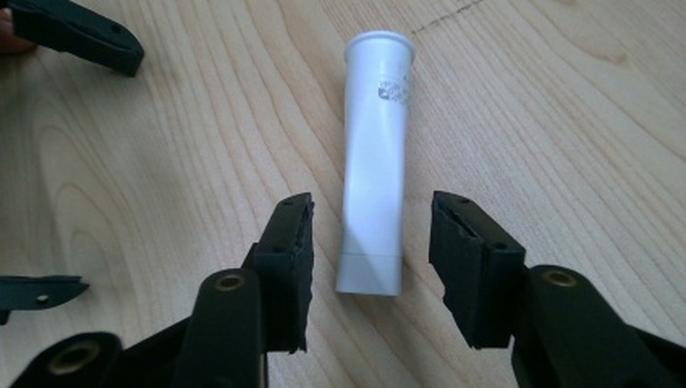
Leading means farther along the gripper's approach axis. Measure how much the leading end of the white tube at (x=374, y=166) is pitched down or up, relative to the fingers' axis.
Up by 60 degrees
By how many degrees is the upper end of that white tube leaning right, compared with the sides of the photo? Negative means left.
3
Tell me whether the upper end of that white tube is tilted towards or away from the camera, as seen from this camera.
Away
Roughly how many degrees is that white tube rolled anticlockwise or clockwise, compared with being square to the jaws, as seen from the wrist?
Clockwise by 4 degrees
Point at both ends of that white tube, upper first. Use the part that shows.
(x=380, y=31) and (x=368, y=294)
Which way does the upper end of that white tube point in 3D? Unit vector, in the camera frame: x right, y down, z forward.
x=0.06, y=-0.98, z=0.20
